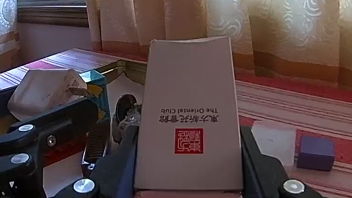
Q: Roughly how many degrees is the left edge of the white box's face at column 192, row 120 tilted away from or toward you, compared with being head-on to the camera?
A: 5° away
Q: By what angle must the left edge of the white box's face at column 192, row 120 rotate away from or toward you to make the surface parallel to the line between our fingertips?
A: Turn it 6° toward me
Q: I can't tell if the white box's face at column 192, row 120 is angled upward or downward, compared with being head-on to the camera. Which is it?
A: Up
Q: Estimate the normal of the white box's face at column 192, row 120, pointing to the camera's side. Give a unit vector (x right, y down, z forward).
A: (-0.13, -0.50, -0.86)
